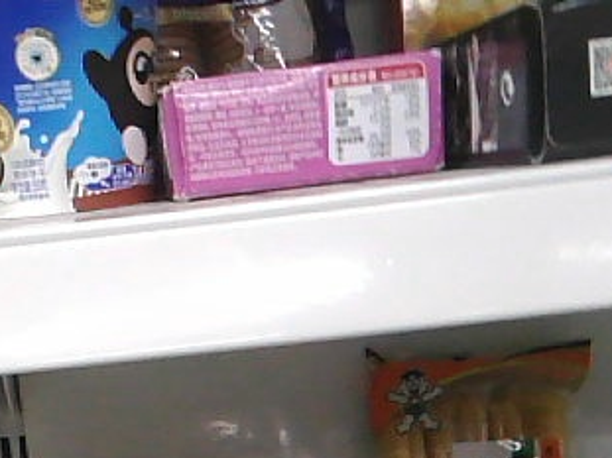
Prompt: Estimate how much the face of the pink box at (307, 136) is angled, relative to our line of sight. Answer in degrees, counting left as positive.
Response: -11

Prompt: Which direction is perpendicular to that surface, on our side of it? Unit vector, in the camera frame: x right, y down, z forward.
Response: [0.20, 0.03, -0.98]

